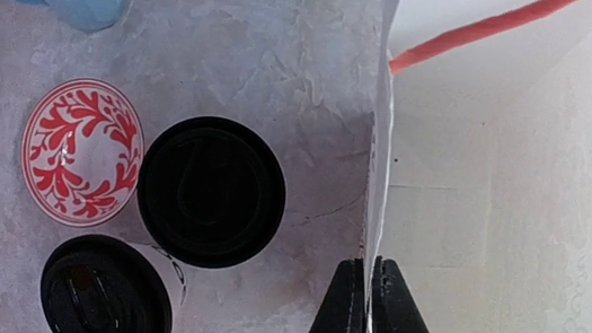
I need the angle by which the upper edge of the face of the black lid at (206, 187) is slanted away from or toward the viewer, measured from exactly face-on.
Away by 5 degrees
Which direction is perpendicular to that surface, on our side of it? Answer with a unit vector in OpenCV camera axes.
x=0.06, y=-0.14, z=-0.99
